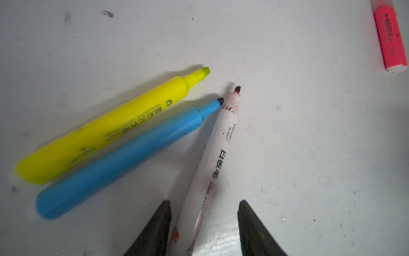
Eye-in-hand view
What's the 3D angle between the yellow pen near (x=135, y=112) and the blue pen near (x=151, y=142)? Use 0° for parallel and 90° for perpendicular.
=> 3 degrees.
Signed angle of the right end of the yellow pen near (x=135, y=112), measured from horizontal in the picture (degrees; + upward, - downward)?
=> 30
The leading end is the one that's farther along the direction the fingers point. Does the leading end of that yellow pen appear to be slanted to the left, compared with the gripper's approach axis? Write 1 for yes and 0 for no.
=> 0
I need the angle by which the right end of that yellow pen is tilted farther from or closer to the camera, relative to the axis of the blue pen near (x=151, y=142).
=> 0 degrees.
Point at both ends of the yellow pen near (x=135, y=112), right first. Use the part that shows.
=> (x=209, y=69) and (x=20, y=178)
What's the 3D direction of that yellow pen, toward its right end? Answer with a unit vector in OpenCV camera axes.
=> [0.78, -0.54, 0.33]
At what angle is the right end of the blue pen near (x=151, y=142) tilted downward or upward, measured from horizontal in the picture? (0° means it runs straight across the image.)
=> 31 degrees up.
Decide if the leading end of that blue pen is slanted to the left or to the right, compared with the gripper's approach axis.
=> Right.
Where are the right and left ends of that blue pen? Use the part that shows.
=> (x=223, y=99) and (x=37, y=211)
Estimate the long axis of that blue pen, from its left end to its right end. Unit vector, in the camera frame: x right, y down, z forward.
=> [0.80, -0.49, 0.34]
